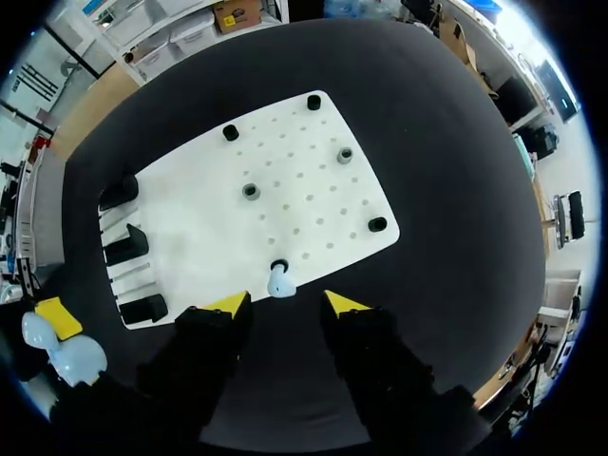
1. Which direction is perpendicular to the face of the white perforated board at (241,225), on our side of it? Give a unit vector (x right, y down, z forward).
(0.02, -0.09, -1.00)
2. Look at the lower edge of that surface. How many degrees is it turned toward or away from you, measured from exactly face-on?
Toward me by 6 deg.
